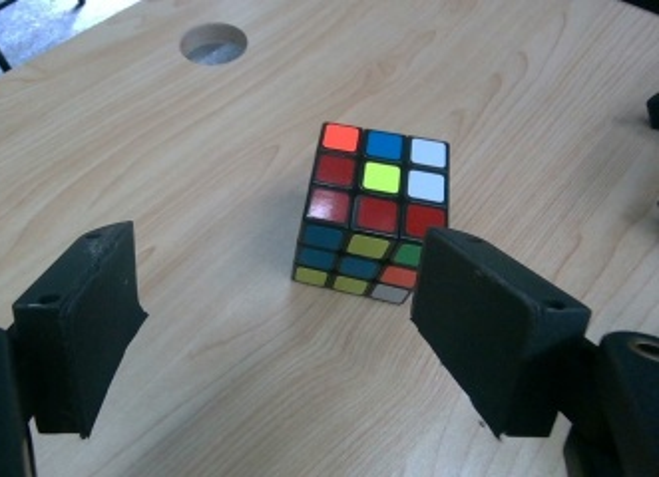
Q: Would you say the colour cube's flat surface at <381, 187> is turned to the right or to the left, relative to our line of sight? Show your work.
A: Normal (right, down, forward): (0.16, -0.50, -0.85)
Result: Right
